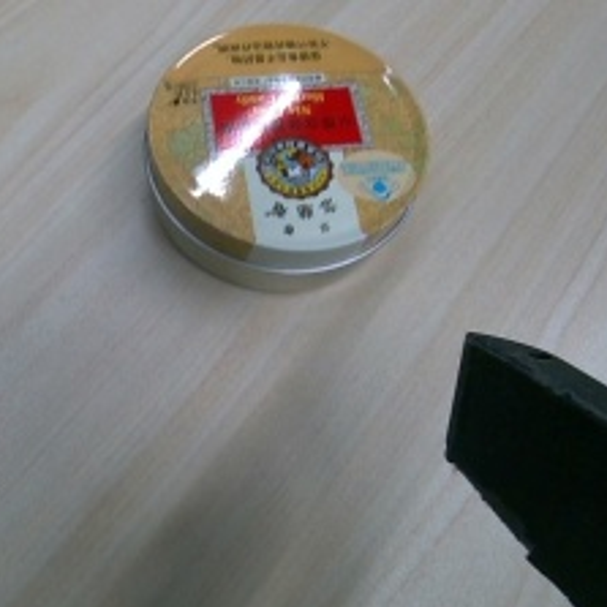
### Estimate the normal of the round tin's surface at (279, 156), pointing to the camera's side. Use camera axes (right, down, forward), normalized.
x=0.22, y=-0.40, z=-0.89

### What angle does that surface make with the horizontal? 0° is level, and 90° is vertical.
1 degree.

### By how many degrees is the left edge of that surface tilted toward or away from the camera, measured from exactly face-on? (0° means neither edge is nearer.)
Toward by 12 degrees.

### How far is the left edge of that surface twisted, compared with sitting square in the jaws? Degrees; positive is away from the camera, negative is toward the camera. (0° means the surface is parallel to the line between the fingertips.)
-1

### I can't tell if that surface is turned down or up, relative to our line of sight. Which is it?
Up.

